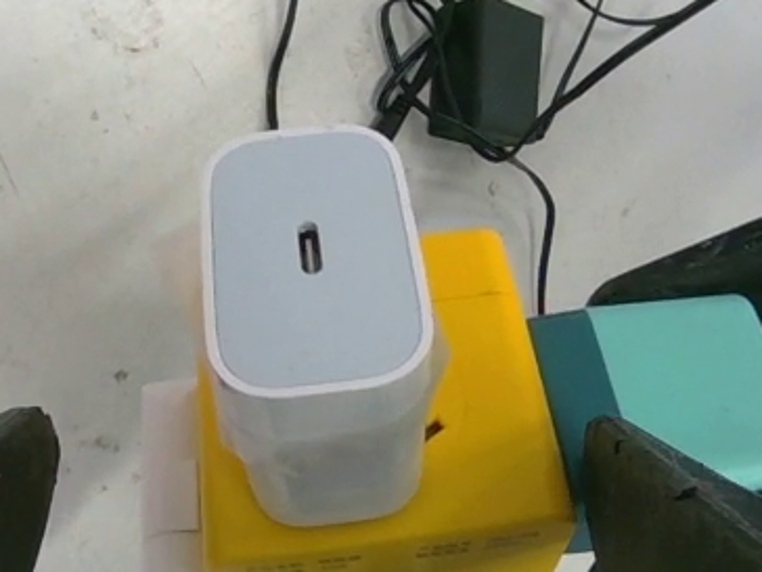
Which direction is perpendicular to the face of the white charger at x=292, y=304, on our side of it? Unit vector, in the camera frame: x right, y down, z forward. x=-0.02, y=-0.49, z=-0.87
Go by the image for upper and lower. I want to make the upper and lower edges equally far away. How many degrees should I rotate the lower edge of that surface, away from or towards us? Turn it away from us by 28 degrees
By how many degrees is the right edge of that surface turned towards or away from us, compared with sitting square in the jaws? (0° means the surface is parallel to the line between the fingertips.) Towards us by 2 degrees
